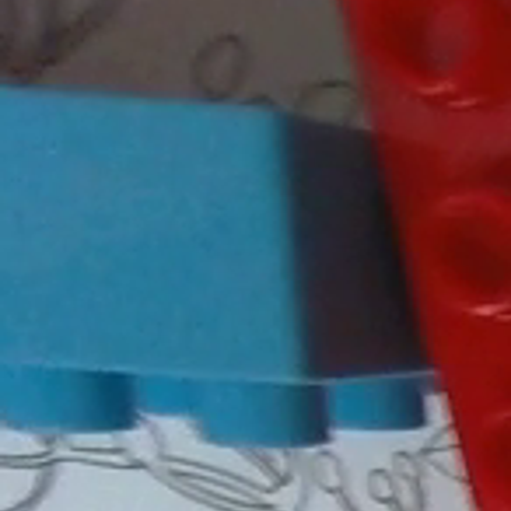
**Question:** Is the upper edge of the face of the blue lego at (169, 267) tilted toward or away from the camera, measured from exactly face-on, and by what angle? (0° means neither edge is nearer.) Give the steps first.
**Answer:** Normal (right, down, forward): [-0.48, 0.01, -0.88]
Result: 2 degrees toward.

